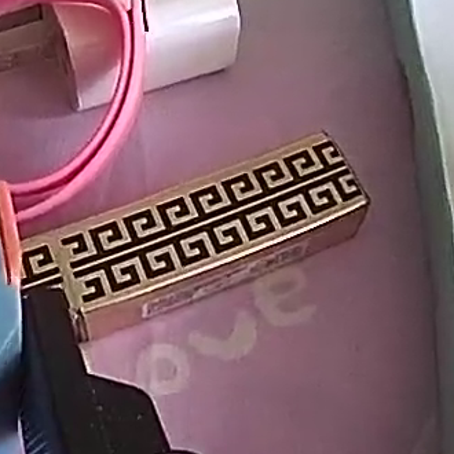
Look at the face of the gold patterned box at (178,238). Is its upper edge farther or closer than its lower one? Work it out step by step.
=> Normal (right, down, forward): [0.09, -0.45, -0.89]
Result: Farther.
